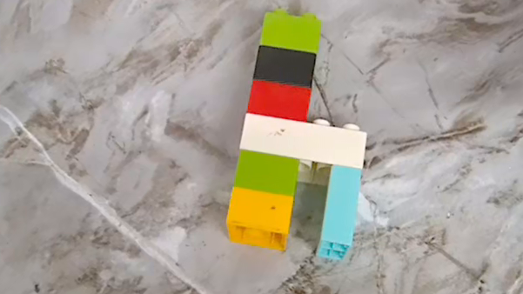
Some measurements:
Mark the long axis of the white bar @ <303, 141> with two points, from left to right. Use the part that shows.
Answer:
<241, 131> and <365, 151>
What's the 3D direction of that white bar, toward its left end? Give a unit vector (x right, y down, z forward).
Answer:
x=-0.99, y=-0.15, z=0.03
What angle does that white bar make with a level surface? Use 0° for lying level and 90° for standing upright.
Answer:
2 degrees
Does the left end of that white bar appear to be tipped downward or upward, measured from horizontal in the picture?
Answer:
Up
